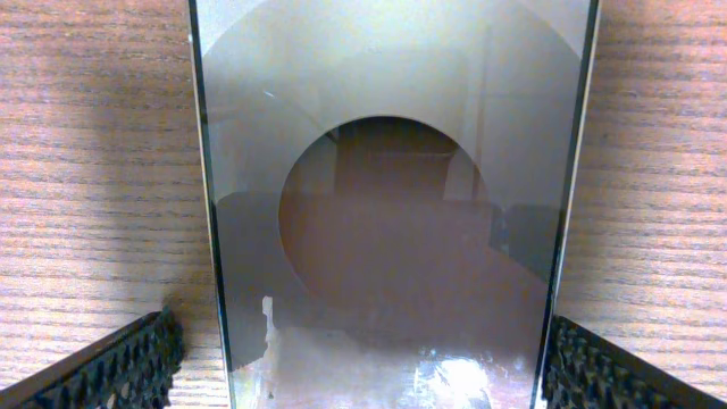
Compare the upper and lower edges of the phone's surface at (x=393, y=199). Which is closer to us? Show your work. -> Normal (right, down, forward): x=-0.01, y=0.27, z=-0.96
Result: the upper edge
